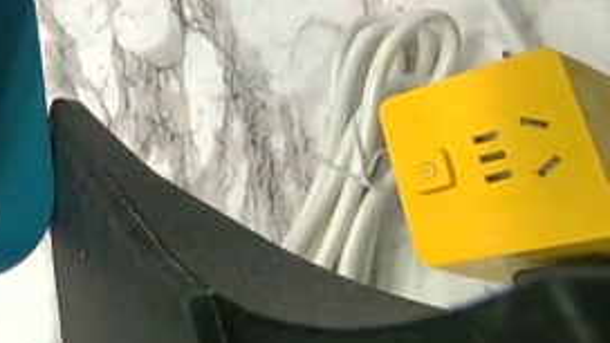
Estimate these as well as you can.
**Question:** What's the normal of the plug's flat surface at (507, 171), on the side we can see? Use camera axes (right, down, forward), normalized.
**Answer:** x=-0.52, y=-0.16, z=-0.84

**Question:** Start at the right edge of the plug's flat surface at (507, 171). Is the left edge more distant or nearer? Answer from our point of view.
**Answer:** more distant

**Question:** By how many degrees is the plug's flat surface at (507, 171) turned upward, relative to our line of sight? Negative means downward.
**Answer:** 10

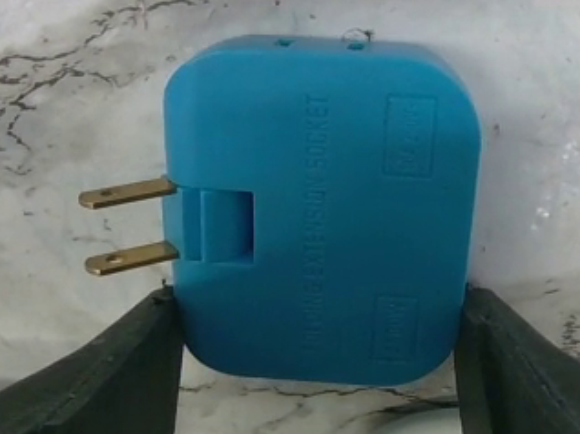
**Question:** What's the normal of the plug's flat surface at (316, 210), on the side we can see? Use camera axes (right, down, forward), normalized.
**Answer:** x=-0.15, y=0.33, z=-0.93

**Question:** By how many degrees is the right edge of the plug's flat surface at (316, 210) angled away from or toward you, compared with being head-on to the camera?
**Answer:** 7° toward me

